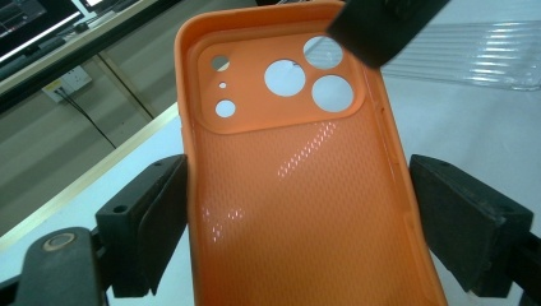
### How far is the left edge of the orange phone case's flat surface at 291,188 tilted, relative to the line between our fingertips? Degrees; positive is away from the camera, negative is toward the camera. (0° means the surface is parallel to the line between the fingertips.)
-1

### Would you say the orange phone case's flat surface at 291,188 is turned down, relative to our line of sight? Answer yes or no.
no

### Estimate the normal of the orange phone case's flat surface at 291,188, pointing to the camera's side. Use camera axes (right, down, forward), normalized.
(0.01, -0.26, -0.96)

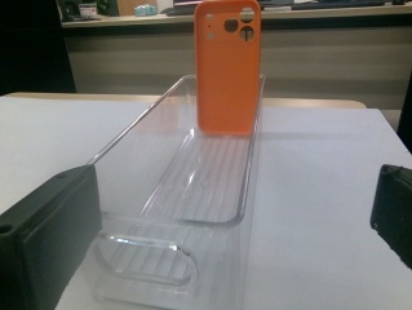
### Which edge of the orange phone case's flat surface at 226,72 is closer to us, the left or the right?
the right edge

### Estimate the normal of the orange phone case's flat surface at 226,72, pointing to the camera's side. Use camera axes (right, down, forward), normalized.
(-0.21, 0.29, -0.93)

